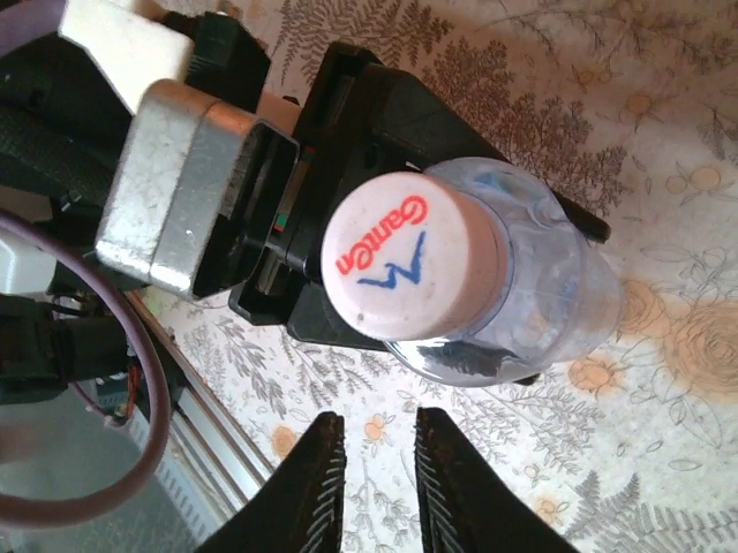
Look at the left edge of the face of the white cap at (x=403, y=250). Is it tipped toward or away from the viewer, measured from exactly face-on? Away from the viewer.
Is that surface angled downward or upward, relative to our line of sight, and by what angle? Upward by 8°.
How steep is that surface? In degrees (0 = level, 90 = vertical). 8°.
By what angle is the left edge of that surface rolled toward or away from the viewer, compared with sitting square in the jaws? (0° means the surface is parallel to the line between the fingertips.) Away from the viewer by 27°.
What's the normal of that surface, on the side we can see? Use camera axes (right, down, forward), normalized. (-0.47, -0.08, -0.88)
